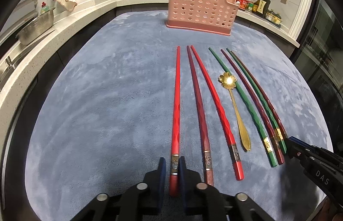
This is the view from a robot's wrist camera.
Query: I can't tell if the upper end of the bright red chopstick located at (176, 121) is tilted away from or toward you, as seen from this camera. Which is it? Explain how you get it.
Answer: Ends: upper (178, 45); lower (173, 196)
Axis, lower to upper (right, down, forward): (0.05, -0.83, 0.56)
Result: away from me
